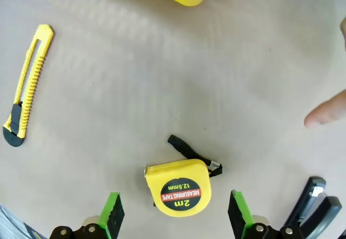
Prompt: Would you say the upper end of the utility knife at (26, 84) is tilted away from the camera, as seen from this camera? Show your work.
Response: Ends: upper (49, 24); lower (13, 146)
Axis, lower to upper (right, down, forward): x=0.45, y=-0.88, z=-0.14
Result: no

